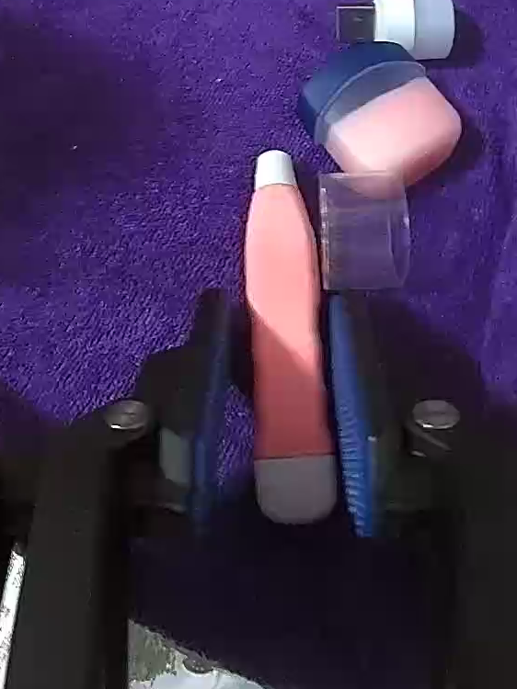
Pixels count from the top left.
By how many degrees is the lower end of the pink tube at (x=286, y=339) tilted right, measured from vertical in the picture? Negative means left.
4
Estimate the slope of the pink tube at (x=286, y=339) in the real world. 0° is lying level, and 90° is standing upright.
3°
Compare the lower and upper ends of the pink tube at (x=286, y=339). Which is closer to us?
Lower
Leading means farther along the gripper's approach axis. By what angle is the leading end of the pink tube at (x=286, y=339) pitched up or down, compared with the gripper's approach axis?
Up by 39°
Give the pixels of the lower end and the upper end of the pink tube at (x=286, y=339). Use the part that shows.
(x=299, y=524) and (x=273, y=152)
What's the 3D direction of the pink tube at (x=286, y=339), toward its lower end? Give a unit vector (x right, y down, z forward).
x=0.04, y=0.95, z=-0.30
